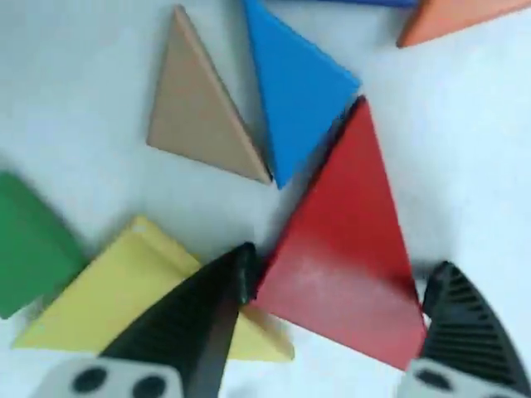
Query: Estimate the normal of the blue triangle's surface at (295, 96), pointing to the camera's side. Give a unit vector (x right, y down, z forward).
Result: x=-0.13, y=0.46, z=-0.88
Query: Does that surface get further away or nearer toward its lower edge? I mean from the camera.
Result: Further away.
